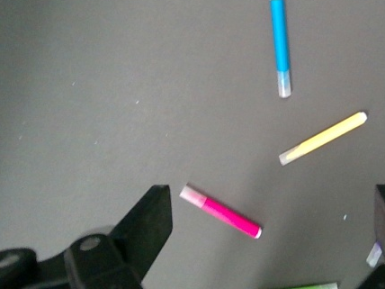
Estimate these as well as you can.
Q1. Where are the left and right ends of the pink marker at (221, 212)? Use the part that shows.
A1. (181, 190) and (261, 233)

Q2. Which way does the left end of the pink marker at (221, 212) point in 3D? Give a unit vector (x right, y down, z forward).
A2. x=-0.85, y=-0.52, z=-0.07

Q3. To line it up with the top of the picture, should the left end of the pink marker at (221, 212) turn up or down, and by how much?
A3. Turn it 29° down.

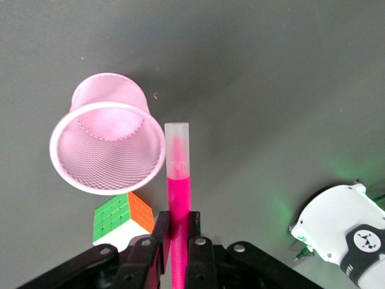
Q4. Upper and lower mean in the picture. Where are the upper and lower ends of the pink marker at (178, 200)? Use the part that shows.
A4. (177, 123) and (180, 288)

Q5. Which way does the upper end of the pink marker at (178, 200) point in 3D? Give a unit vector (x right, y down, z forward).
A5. x=-0.01, y=-1.00, z=-0.08

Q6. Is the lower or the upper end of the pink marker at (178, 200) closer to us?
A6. Upper.

